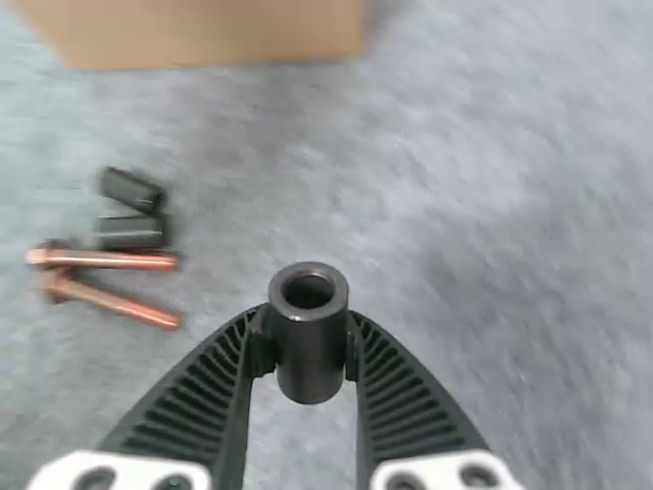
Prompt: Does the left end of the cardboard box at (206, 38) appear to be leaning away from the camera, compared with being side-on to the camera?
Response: Yes

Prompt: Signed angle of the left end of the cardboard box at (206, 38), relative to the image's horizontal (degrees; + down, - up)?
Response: 3

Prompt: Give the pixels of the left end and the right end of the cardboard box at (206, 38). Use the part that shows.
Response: (26, 46) and (363, 32)

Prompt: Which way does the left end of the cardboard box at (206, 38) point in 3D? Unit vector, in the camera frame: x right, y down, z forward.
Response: x=-1.00, y=0.01, z=0.09

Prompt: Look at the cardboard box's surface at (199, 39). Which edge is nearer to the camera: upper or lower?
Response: Upper

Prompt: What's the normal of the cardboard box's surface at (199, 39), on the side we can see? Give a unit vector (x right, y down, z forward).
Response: x=-0.02, y=0.96, z=-0.29

